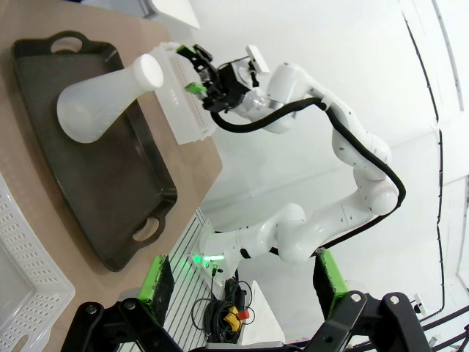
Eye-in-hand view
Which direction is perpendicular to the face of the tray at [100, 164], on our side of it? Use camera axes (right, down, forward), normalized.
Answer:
(0.92, -0.28, -0.29)
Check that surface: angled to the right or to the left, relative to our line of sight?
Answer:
Right.
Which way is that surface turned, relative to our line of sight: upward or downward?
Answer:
Up.
